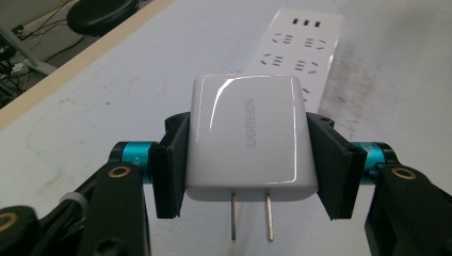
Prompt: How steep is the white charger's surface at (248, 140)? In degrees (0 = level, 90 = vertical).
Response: 10°.

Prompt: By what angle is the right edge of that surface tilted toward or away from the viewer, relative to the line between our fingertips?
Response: 2° toward the viewer.

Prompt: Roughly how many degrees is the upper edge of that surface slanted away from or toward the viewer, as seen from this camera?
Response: 24° away from the viewer.

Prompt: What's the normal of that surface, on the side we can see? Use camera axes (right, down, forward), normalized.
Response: [-0.03, -0.45, -0.89]

